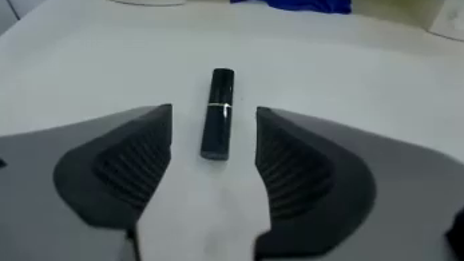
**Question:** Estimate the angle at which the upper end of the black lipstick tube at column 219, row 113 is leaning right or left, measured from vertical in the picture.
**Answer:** right by 7 deg

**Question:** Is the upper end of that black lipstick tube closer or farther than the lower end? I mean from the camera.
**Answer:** farther

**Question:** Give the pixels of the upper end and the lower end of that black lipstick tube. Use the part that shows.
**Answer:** column 224, row 68 and column 213, row 160

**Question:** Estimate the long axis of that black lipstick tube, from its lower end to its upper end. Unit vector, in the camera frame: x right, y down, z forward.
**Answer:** [0.08, -0.94, 0.32]

